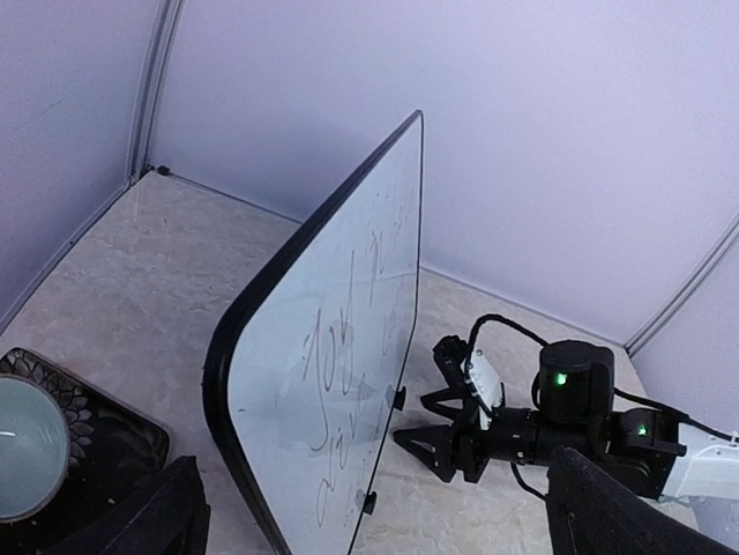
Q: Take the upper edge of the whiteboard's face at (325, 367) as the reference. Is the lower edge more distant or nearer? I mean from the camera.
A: more distant
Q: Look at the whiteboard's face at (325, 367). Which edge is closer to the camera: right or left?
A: the left edge
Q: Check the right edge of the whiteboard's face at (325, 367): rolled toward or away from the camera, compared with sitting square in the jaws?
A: away from the camera
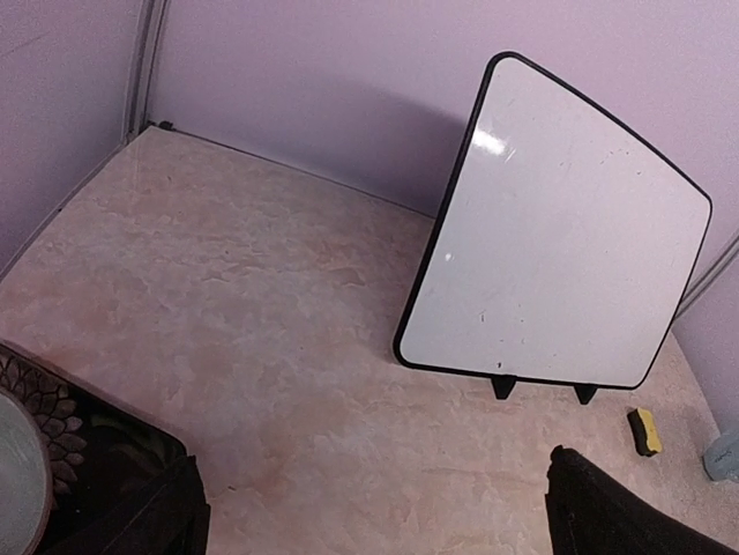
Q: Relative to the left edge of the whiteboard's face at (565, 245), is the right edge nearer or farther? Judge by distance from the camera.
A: farther
